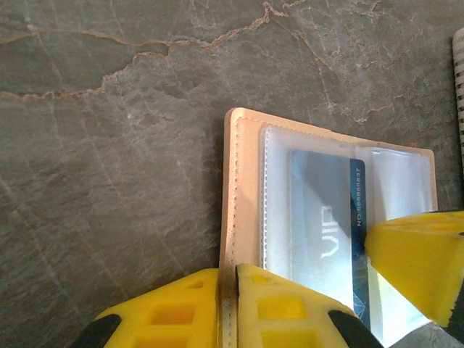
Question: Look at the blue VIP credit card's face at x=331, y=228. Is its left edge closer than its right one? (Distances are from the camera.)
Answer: yes

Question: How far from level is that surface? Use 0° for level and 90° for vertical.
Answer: 1°

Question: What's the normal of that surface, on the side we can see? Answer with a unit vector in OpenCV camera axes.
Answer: (0.55, -0.09, -0.83)

